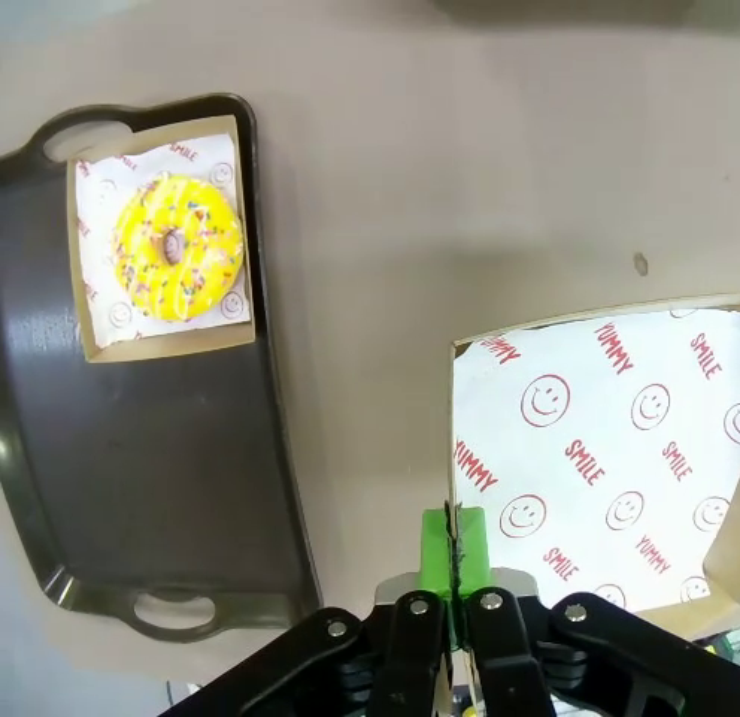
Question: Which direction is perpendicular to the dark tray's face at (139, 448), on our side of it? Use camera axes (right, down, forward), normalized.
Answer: [-0.08, 0.20, -0.98]

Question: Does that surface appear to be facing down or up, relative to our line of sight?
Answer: down

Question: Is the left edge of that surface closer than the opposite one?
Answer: no

